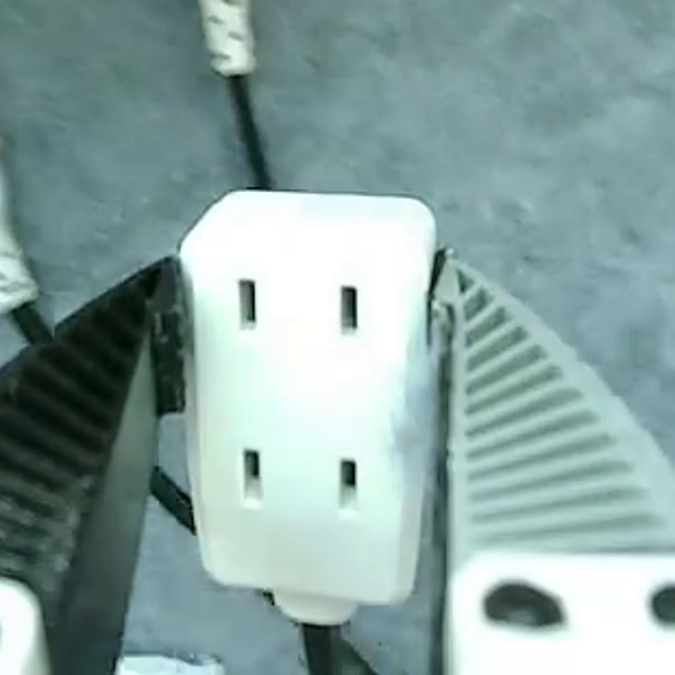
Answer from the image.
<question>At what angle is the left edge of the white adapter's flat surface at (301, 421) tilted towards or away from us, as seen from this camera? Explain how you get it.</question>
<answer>Normal (right, down, forward): (-0.16, 0.35, -0.92)
Result: 12 deg away from us</answer>
